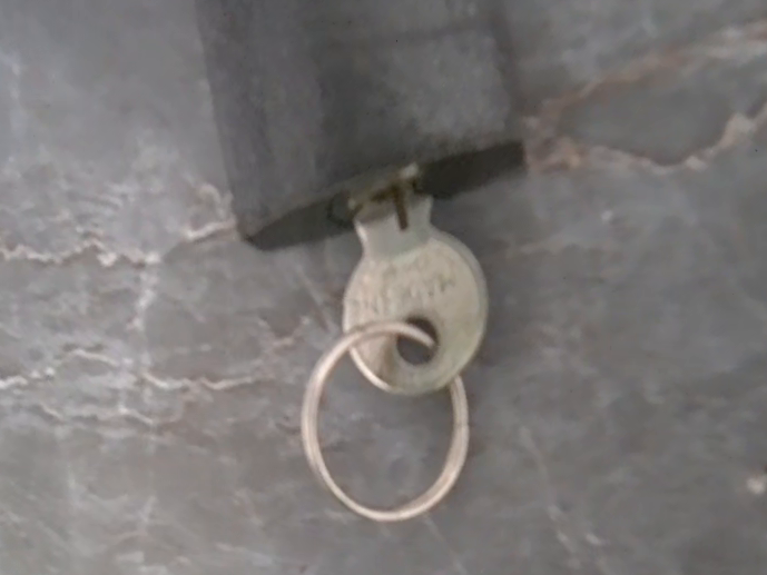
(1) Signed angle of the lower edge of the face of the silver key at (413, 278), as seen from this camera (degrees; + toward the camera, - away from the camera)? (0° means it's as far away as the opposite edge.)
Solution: 6
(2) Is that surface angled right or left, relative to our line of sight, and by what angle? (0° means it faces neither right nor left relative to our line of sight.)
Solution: 18° left.
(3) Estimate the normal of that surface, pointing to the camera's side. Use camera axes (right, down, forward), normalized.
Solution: (-0.34, -0.10, -0.93)
